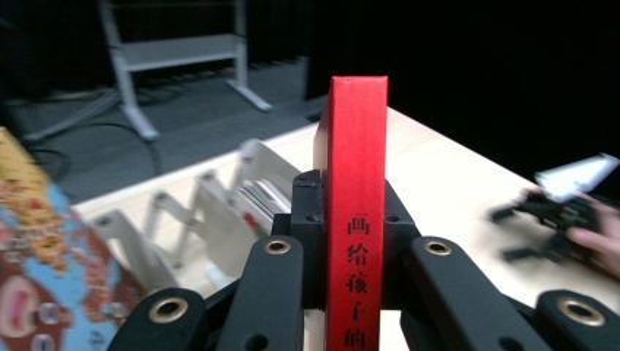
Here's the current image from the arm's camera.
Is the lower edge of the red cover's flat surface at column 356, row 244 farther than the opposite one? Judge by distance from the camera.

yes

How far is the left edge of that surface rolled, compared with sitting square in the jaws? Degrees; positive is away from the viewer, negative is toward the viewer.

-1

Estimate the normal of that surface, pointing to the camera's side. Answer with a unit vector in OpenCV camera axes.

x=0.01, y=0.08, z=-1.00

